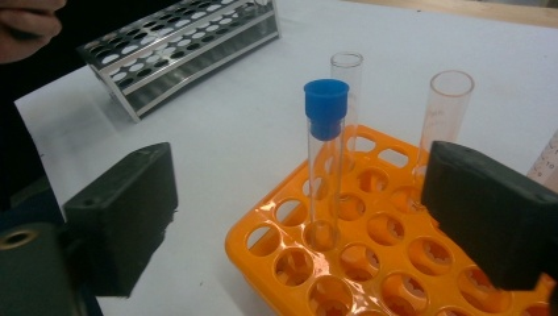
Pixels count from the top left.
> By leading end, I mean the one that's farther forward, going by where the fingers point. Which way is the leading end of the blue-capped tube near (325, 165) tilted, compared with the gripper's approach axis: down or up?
Down
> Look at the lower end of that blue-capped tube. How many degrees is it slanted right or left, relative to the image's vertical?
Left by 2°
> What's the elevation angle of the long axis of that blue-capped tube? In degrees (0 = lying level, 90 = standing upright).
80°
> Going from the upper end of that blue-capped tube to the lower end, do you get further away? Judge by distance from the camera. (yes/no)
Yes
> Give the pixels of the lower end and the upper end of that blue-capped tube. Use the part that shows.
(323, 251) and (328, 79)
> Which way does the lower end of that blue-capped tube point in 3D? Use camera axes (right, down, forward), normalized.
(0.08, 0.78, 0.62)
